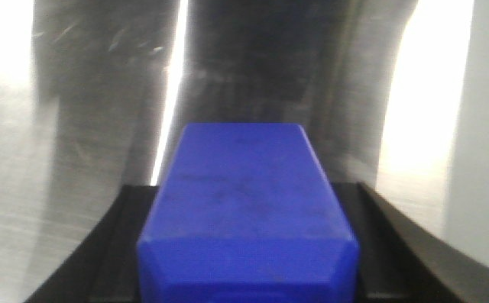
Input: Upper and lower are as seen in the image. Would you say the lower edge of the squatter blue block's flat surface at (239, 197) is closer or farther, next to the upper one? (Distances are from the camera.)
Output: closer
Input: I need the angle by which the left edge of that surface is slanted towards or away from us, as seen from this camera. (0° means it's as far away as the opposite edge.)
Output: away by 3°
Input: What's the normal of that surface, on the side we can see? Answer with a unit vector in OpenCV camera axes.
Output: [-0.02, -0.89, -0.46]
